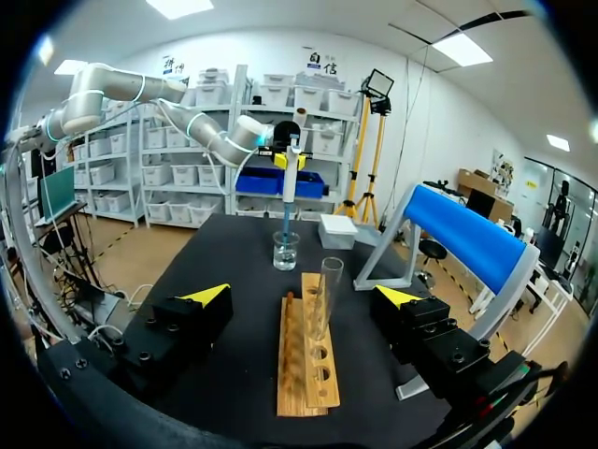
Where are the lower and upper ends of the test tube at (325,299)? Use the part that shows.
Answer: (314,339) and (335,257)
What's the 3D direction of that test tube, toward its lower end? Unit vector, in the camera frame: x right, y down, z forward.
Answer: [-0.08, 0.88, 0.46]
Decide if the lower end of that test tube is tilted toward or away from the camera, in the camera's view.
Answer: away
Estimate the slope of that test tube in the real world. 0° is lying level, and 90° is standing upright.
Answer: 86 deg
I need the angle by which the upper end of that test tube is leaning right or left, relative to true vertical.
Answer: 0 deg
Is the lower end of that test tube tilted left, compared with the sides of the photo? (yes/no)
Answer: yes
